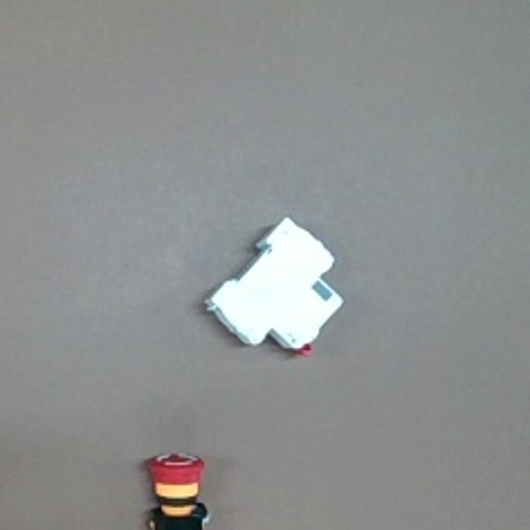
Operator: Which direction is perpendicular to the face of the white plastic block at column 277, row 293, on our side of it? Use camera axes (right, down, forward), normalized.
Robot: x=0.17, y=-0.07, z=-0.98
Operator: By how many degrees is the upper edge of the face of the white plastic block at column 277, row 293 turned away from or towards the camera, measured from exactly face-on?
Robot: 2 degrees away from the camera
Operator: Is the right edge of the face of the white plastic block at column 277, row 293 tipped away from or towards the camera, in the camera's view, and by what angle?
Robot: 11 degrees away from the camera
